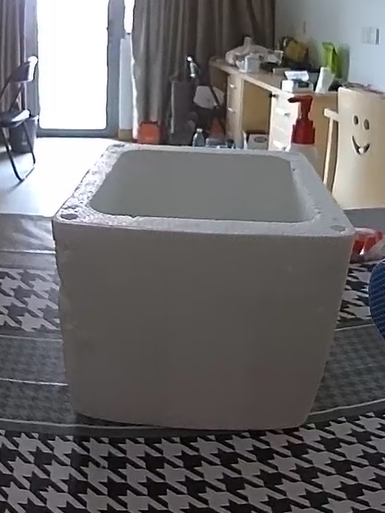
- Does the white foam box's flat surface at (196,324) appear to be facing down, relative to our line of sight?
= Yes
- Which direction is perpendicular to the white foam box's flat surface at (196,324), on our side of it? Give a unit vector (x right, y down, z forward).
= x=-0.03, y=0.47, z=-0.88
